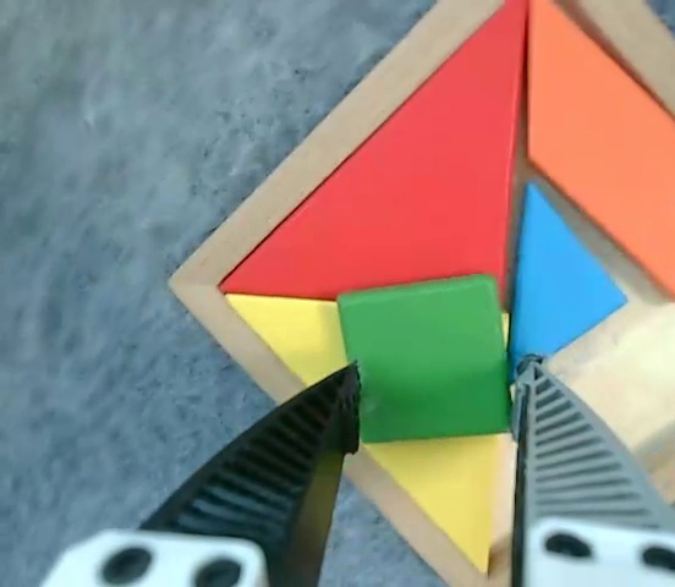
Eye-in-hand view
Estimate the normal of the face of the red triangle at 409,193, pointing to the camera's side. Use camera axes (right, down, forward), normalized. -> x=-0.25, y=0.20, z=-0.95
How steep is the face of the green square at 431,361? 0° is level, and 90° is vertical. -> 2 deg
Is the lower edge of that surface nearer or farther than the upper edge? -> farther
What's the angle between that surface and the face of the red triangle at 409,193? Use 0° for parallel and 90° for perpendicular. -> 2 deg
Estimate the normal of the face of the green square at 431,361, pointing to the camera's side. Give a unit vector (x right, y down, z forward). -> x=-0.25, y=0.23, z=-0.94
